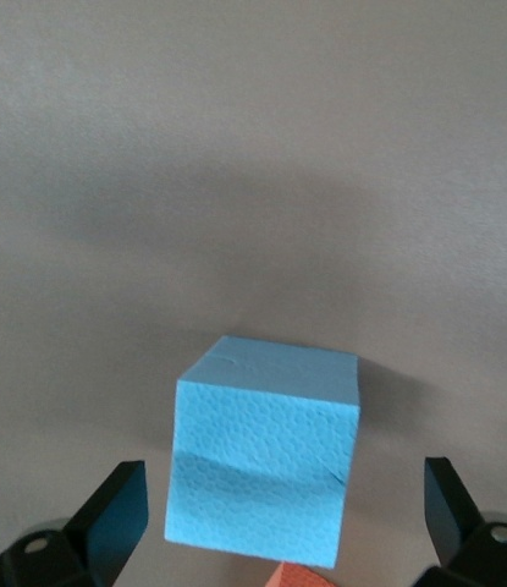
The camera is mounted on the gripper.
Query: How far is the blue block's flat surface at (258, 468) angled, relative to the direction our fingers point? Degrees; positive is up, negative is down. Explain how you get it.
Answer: Normal (right, down, forward): [-0.19, 0.12, -0.97]
Fingers: [0.12, -0.11, 0.99]
Result: 0
